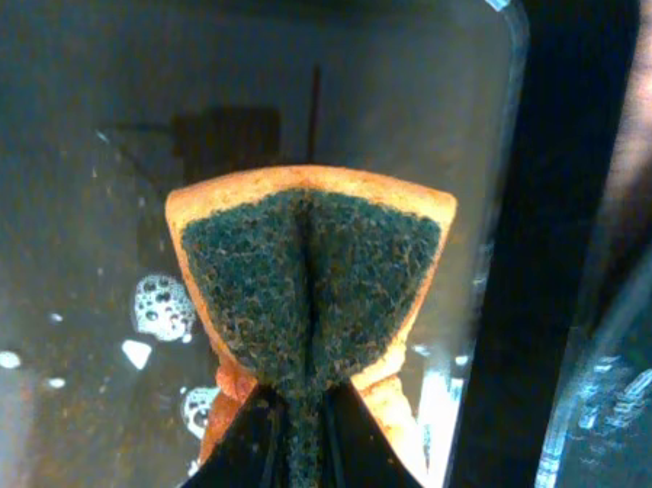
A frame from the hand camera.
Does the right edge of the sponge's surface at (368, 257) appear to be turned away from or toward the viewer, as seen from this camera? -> Away
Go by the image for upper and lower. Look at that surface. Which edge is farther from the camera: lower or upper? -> Upper
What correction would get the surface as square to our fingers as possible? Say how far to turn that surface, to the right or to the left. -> Turn it left by 3°
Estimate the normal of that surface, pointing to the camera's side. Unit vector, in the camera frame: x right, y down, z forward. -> (0.09, -0.24, -0.97)
